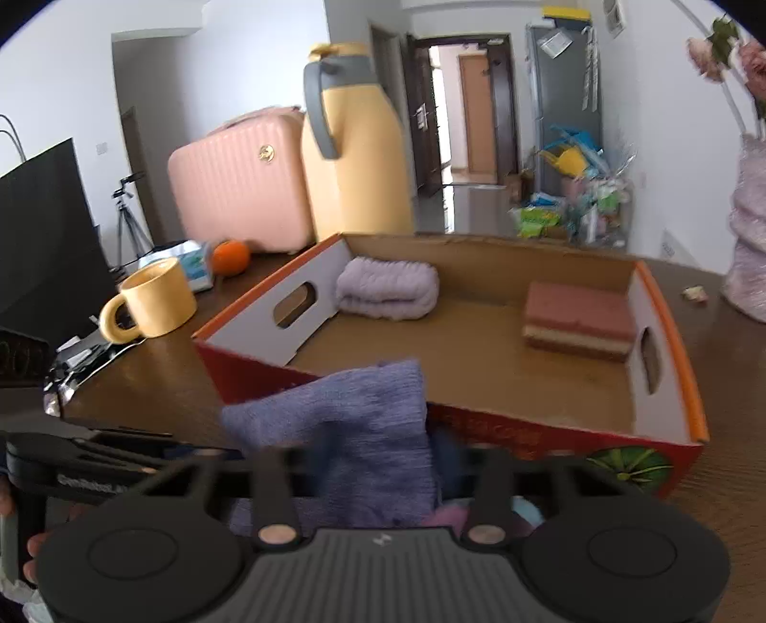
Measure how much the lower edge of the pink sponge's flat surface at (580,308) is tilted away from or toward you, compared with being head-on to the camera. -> Toward by 58°
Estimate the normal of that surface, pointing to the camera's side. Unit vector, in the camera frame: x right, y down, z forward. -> [-0.15, -0.83, -0.54]
